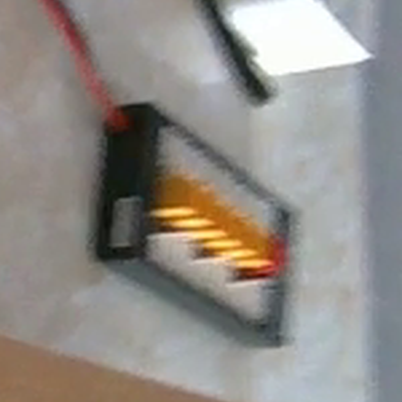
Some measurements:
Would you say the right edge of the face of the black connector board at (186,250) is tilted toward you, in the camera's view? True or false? false
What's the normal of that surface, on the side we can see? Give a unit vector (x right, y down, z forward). x=0.90, y=-0.04, z=-0.44
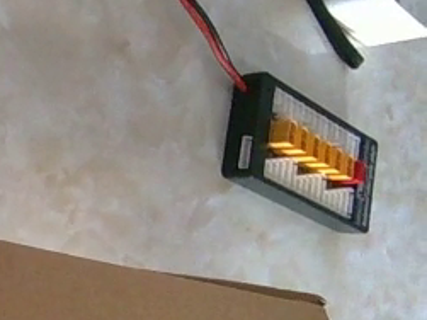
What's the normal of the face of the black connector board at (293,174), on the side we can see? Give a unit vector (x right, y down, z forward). x=0.82, y=-0.01, z=-0.57
